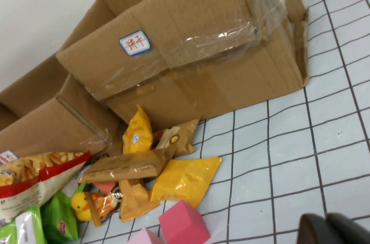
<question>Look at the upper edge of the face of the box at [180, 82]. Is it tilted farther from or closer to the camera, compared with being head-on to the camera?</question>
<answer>closer to the camera</answer>
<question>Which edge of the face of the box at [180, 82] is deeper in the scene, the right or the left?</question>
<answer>the left edge</answer>
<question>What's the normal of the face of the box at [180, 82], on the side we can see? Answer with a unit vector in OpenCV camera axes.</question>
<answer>[-0.14, 0.79, -0.60]</answer>
